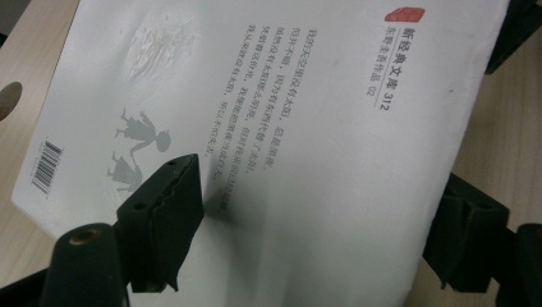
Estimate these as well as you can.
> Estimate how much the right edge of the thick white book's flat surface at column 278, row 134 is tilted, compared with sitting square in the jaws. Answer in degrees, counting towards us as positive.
27
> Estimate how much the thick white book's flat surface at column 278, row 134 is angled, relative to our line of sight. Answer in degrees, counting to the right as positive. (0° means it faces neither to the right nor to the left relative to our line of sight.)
-26
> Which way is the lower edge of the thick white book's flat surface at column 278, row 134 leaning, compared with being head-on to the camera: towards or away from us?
towards
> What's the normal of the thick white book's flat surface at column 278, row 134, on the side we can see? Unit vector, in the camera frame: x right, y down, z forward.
x=-0.46, y=-0.13, z=-0.88
